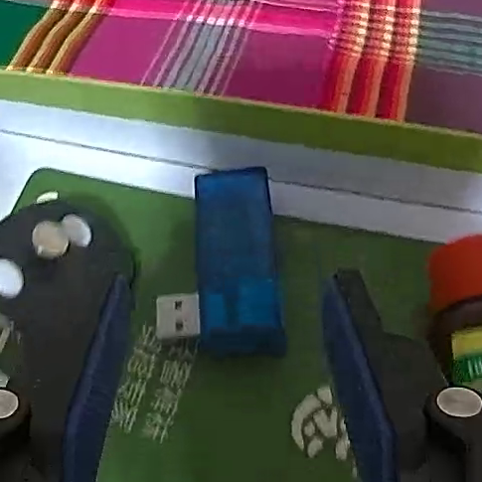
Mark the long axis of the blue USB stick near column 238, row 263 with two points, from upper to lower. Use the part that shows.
column 234, row 169 and column 242, row 358

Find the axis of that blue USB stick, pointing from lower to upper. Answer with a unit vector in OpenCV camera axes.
(-0.04, -0.90, 0.43)

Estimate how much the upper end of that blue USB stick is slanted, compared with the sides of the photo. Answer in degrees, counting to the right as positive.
-2

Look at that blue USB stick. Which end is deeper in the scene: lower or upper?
the upper end

